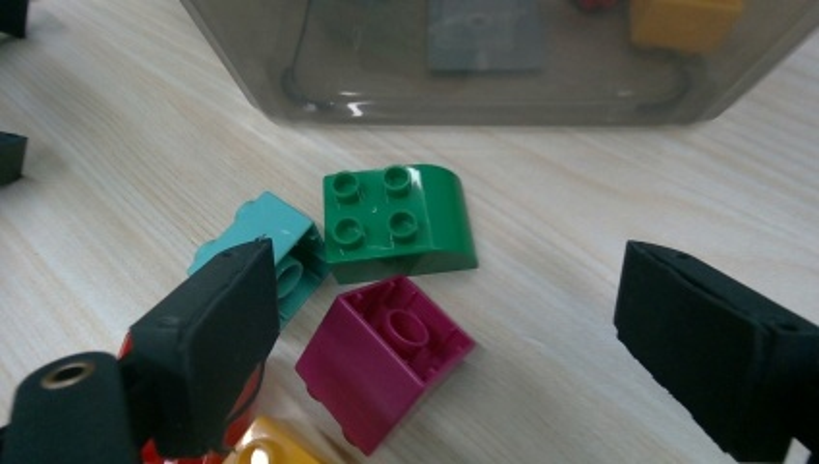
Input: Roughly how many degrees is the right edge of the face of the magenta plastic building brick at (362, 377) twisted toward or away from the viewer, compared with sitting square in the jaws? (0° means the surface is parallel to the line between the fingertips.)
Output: toward the viewer by 30 deg
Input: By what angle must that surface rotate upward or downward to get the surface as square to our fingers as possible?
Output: turn it downward by 13 deg
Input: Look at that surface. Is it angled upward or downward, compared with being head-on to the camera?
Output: downward
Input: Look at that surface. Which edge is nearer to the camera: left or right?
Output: the right edge
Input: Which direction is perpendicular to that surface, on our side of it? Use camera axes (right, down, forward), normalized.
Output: x=-0.50, y=0.07, z=-0.86
